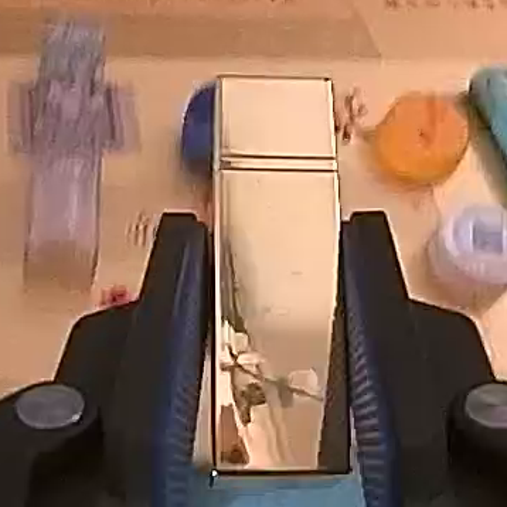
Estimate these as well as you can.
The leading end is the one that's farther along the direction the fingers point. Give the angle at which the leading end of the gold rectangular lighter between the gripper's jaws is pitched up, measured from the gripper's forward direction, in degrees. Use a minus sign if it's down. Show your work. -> Ends: upper x=276, y=76; lower x=276, y=475
Axis, lower to upper (right, down, forward): (0.01, -0.98, 0.20)
Fingers: (0.01, -0.52, 0.86)
Result: 47
